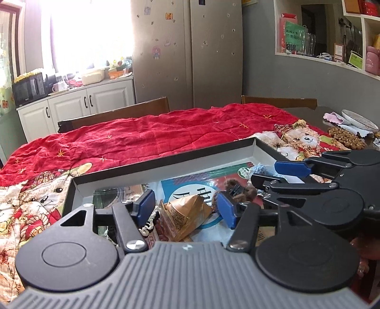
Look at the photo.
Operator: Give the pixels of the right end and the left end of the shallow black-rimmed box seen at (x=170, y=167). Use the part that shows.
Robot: (x=283, y=140) and (x=56, y=190)
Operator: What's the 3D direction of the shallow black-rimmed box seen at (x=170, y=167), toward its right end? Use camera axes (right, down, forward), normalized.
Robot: x=0.94, y=-0.20, z=0.29
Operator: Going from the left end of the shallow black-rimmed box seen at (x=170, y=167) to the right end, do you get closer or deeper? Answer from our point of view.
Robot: Deeper
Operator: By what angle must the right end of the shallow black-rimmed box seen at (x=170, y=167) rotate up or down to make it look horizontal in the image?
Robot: Turn it down by 12 deg
